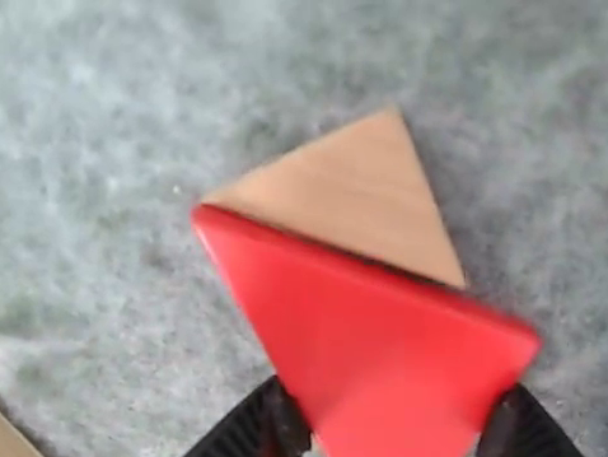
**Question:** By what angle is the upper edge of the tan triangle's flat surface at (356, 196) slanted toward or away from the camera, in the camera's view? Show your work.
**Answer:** Normal (right, down, forward): [-0.20, 0.35, -0.91]
Result: 18 degrees toward.

